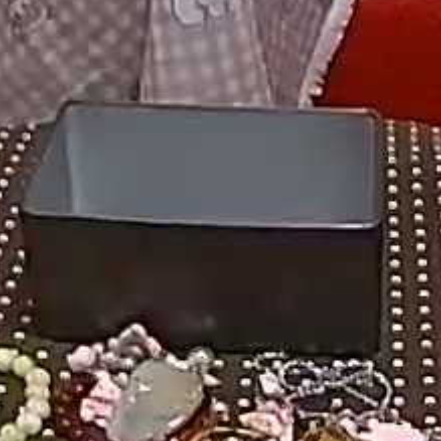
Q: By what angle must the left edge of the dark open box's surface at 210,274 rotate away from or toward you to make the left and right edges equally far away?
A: Turn it 7 degrees toward me.
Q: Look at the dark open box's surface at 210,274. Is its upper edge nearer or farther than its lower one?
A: Nearer.
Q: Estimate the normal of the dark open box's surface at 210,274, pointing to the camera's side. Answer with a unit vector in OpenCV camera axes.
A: [-0.09, 0.56, -0.82]
